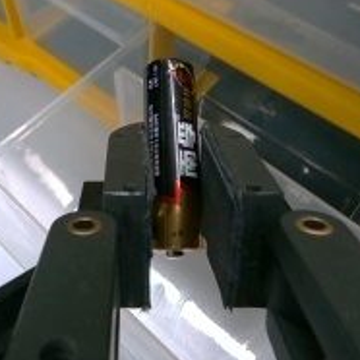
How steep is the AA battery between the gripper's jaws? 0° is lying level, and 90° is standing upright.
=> 13°
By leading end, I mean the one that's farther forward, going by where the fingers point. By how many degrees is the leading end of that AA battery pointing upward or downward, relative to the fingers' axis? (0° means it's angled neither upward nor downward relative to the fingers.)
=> Upward by 50°
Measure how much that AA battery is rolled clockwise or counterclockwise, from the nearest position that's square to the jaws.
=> Counterclockwise by 1°
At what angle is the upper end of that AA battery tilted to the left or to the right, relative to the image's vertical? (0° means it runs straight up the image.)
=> To the left by 3°
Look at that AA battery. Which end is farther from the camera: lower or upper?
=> The upper end
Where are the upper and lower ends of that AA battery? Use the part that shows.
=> (169, 59) and (178, 252)
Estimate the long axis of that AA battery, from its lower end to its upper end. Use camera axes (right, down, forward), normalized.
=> x=-0.04, y=-0.96, z=0.28
